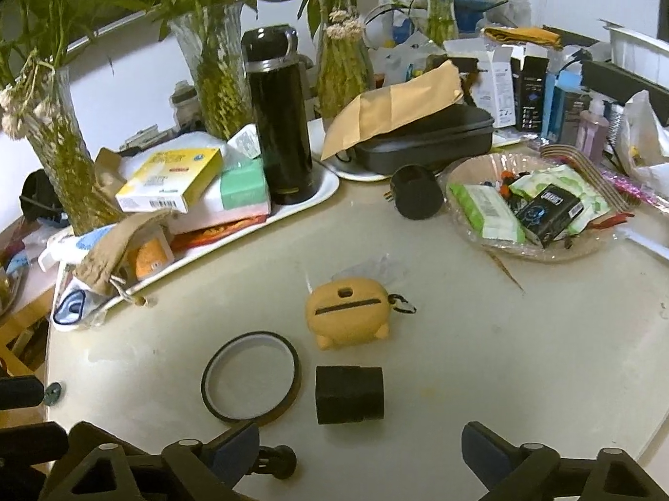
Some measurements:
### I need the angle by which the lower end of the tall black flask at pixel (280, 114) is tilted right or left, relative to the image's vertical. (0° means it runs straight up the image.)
right by 7 deg

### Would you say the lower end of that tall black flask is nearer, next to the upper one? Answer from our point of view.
nope

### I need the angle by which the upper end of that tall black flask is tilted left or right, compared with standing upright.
right by 4 deg

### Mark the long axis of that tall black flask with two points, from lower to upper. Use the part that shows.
(292, 204) and (271, 25)

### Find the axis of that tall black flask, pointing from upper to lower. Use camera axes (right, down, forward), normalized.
(0.06, 0.79, 0.61)

